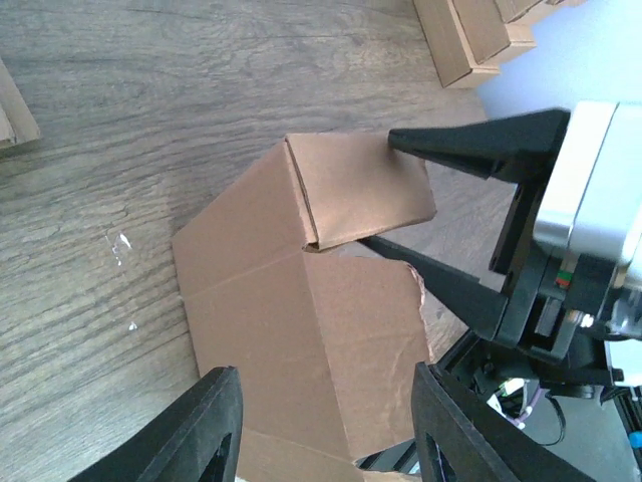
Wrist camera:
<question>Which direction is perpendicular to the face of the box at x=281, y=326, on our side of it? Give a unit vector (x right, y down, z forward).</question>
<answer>[-0.78, 0.11, -0.62]</answer>
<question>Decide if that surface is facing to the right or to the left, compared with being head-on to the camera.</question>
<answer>Left</answer>
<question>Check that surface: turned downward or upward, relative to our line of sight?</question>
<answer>Down</answer>
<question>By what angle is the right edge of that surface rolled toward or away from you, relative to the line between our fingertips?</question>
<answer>Toward by 50 degrees</answer>
